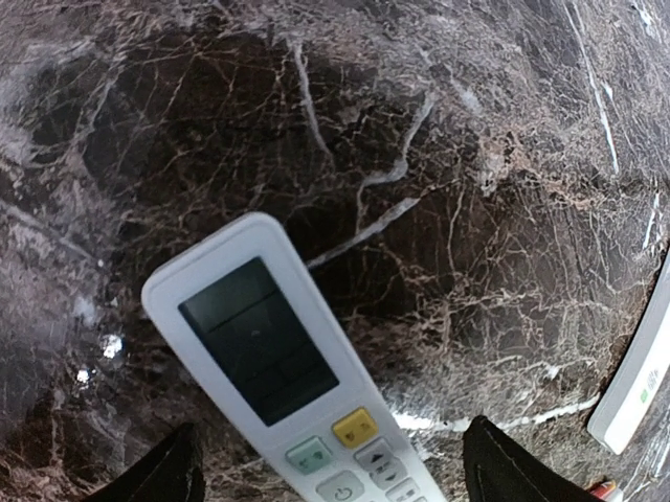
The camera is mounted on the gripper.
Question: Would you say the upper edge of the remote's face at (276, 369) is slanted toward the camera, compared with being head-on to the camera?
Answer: yes

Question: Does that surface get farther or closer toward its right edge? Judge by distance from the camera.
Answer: farther

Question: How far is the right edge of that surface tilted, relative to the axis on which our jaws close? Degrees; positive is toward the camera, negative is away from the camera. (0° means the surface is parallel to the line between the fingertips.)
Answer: -16

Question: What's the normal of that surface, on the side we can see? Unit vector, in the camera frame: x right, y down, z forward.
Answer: (0.29, 0.10, -0.95)

